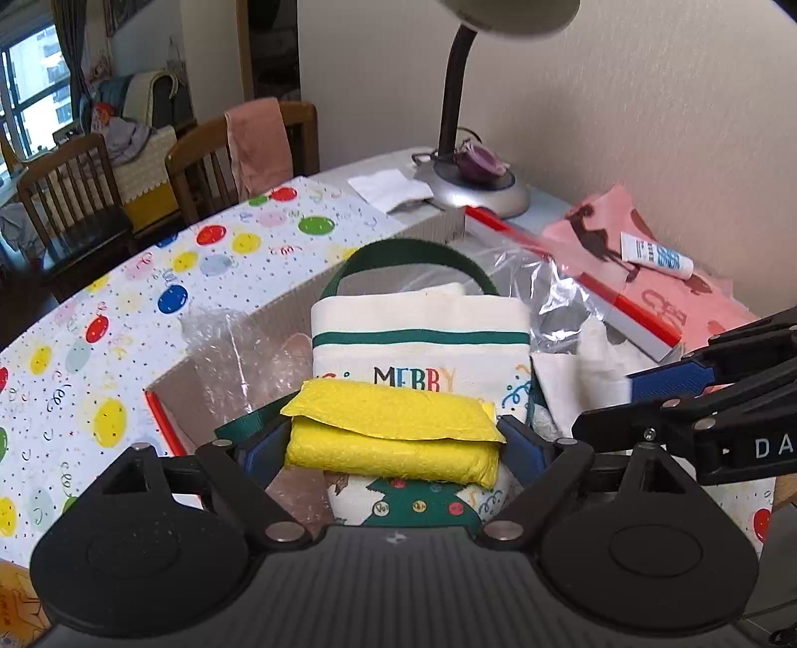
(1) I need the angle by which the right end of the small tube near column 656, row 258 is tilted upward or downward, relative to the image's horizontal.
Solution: 20° downward
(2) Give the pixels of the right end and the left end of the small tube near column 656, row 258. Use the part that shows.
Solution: column 694, row 272 and column 618, row 244
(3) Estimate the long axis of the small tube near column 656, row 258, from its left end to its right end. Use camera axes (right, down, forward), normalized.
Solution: (0.92, 0.27, -0.30)
